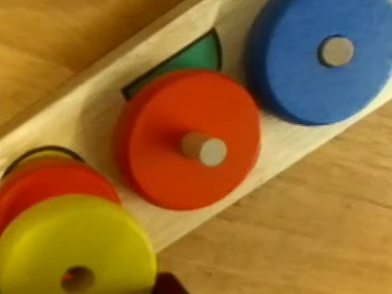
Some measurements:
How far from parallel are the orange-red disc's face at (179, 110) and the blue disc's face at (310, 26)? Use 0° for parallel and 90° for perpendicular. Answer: 4 degrees
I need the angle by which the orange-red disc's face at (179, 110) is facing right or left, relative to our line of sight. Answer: 21 degrees right
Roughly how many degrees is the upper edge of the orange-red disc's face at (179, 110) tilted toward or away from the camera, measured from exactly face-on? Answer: 7 degrees toward
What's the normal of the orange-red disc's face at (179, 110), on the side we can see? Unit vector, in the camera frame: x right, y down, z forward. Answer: [0.37, 0.16, -0.91]
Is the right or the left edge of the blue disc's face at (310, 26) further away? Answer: right
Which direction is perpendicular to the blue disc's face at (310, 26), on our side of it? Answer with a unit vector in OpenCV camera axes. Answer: [0.38, 0.22, -0.90]
